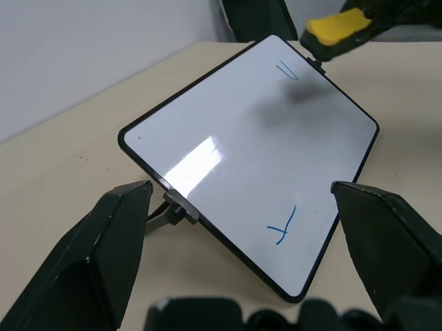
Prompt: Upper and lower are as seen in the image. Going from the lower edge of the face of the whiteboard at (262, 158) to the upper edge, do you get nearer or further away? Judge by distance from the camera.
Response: further away

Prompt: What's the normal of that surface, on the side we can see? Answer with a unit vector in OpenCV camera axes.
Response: (0.36, -0.41, -0.84)

